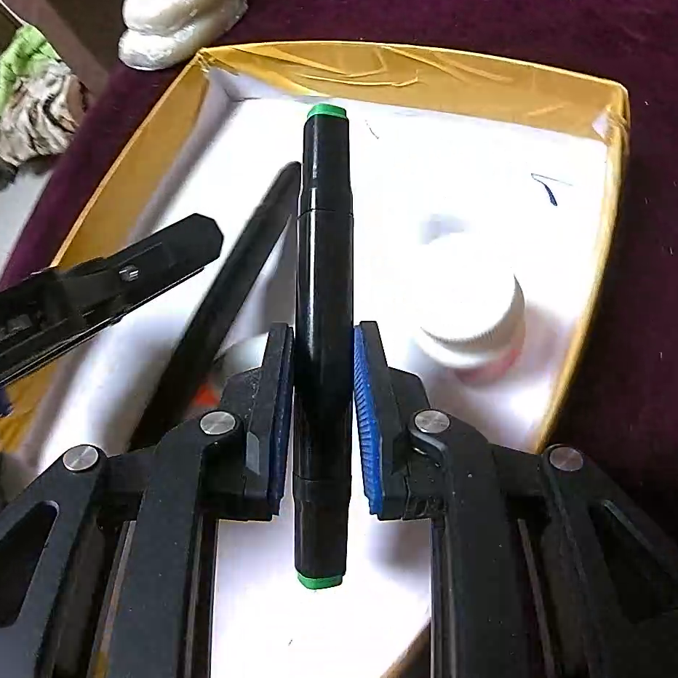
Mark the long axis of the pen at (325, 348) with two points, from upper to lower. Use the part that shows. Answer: (328, 103) and (319, 589)
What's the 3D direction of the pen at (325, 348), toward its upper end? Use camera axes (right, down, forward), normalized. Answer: [0.01, -1.00, 0.07]
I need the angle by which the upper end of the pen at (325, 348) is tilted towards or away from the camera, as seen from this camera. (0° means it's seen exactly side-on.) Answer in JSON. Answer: {"direction": "away", "degrees": 4}
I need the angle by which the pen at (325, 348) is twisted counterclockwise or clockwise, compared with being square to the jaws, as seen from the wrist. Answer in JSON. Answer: {"direction": "clockwise", "degrees": 1}
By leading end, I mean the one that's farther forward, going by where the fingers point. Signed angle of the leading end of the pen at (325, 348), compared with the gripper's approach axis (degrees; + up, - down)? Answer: 56
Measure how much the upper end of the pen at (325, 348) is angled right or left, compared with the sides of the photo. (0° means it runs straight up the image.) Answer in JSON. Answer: {"direction": "right", "degrees": 1}
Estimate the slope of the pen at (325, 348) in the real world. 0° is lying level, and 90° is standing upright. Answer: 10 degrees
